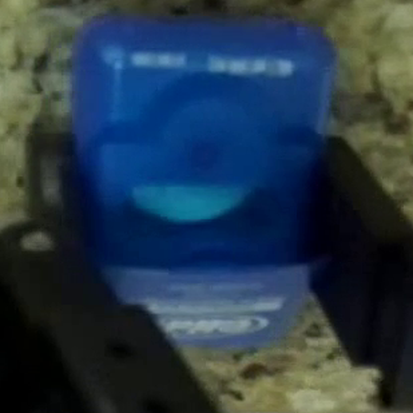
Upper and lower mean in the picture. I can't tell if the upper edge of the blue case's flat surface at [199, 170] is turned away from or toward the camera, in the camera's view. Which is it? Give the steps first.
Normal (right, down, forward): [0.27, 0.33, -0.91]
Result: toward
